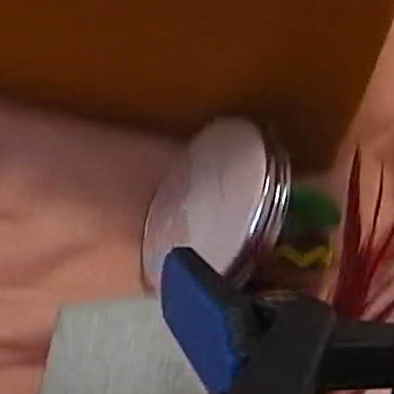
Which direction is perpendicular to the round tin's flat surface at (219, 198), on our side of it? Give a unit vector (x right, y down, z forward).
(-0.75, -0.41, -0.51)

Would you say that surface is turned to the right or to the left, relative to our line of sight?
to the left

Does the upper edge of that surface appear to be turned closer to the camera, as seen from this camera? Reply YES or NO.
NO

